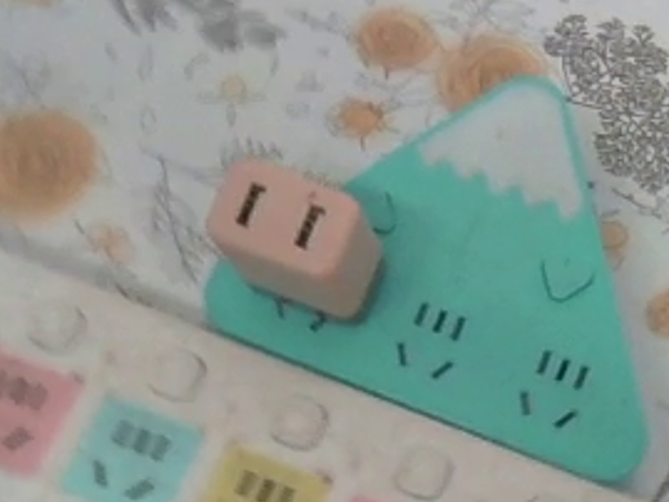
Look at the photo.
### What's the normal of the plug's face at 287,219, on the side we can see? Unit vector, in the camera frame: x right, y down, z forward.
(-0.20, -0.39, -0.90)

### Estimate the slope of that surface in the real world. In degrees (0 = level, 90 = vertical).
10°

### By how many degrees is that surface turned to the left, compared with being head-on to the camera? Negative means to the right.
15

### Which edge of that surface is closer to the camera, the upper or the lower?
lower

